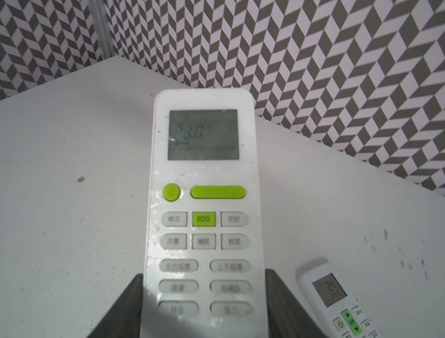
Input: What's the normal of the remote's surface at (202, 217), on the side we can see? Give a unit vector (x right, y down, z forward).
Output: [0.09, -0.24, -0.97]
